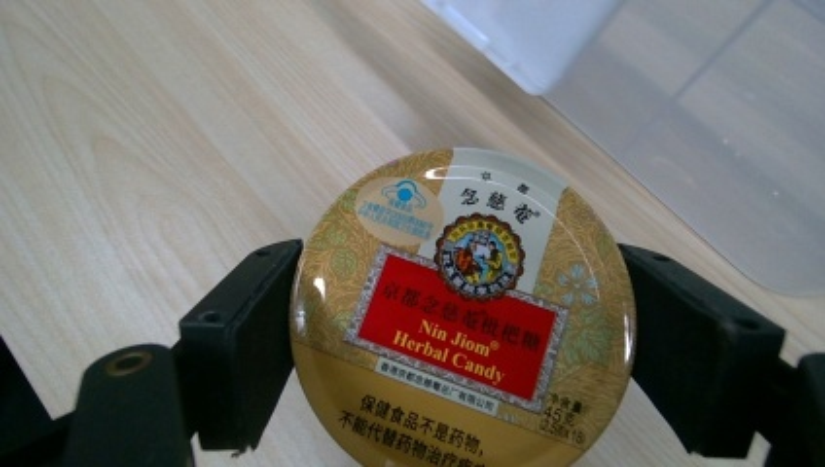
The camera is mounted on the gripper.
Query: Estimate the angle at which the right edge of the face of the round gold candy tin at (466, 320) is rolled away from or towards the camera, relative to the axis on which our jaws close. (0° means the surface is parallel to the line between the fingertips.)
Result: 1° towards the camera.
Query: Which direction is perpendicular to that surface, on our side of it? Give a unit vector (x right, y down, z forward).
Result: [-0.01, -0.21, -0.98]
